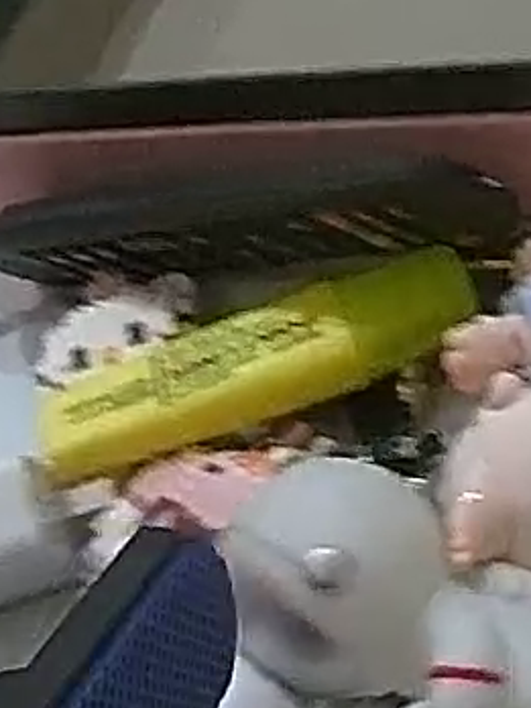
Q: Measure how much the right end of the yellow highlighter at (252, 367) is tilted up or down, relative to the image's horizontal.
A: 21° up
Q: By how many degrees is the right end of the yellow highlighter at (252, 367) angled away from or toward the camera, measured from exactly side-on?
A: 9° toward
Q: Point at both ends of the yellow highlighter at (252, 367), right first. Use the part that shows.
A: (476, 282) and (31, 451)
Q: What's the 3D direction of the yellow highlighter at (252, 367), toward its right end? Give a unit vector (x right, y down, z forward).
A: (0.93, -0.35, -0.13)
